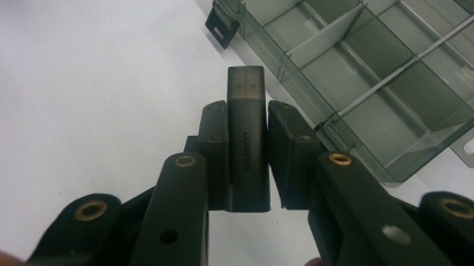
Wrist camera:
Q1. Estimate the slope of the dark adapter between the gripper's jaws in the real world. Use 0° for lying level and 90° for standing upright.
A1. 3°

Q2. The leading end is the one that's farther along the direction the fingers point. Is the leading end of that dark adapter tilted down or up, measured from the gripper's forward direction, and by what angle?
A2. up by 62°

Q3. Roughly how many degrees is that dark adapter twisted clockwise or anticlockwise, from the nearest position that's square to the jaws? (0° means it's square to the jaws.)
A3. clockwise by 1°

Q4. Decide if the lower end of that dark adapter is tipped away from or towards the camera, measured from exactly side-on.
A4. towards

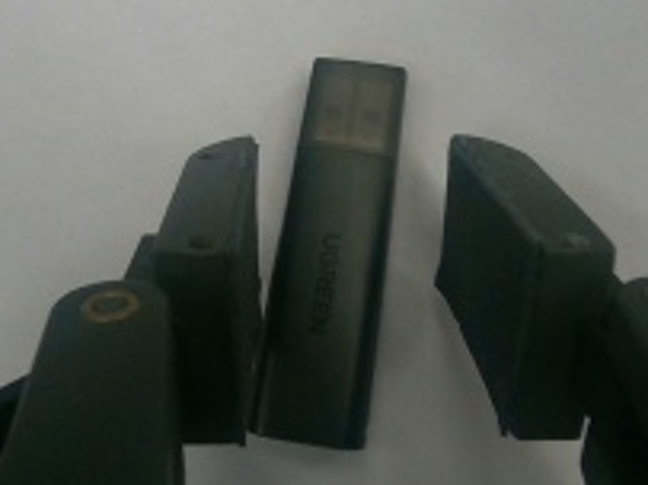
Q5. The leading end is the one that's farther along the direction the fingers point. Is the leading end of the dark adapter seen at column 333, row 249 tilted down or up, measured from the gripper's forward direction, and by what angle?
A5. up by 60°

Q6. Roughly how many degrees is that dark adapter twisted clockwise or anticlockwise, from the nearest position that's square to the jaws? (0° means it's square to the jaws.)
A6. clockwise by 10°

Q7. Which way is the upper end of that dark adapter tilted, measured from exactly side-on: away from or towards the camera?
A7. away

